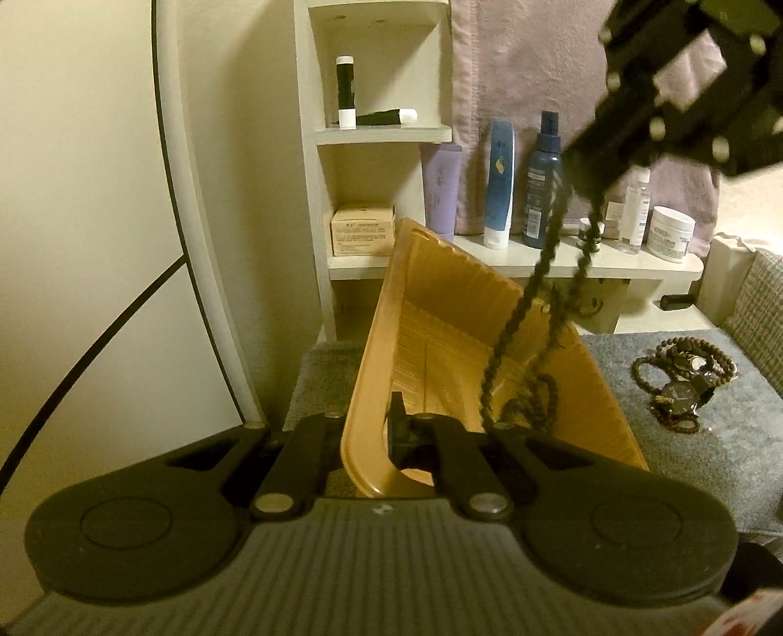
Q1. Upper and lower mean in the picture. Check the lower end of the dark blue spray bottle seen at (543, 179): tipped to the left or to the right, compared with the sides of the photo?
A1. Left

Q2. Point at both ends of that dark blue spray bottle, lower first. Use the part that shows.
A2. (531, 247) and (552, 111)

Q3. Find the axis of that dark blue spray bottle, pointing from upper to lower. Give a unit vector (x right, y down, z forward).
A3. x=-0.08, y=0.88, z=0.46

